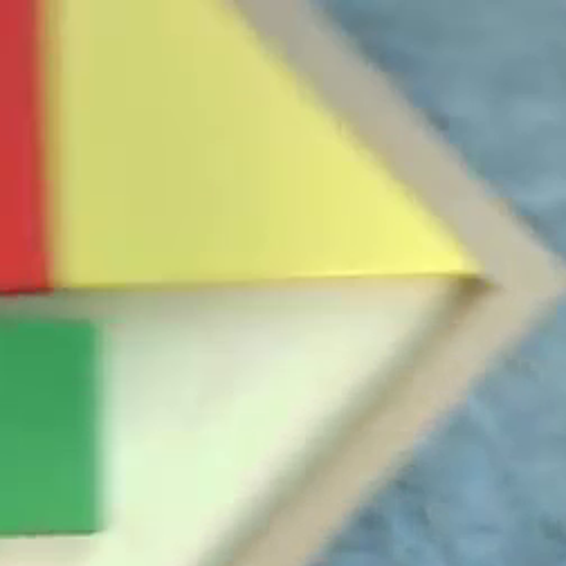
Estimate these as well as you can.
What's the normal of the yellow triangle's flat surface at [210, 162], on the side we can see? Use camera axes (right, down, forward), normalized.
[0.11, -0.12, -0.99]
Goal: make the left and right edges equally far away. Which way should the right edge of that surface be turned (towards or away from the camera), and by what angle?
turn it 2 degrees towards the camera
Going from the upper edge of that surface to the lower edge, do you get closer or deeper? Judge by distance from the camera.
closer
